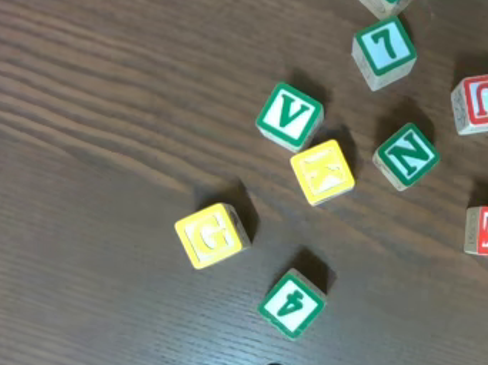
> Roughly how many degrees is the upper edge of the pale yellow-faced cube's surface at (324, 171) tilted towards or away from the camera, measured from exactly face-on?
away by 6 deg
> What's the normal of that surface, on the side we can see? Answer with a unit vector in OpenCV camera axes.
x=-0.19, y=-0.09, z=-0.98
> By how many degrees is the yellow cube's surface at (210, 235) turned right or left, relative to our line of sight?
left by 14 deg
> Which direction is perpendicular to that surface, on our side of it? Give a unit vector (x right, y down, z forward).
x=-0.17, y=-0.09, z=-0.98
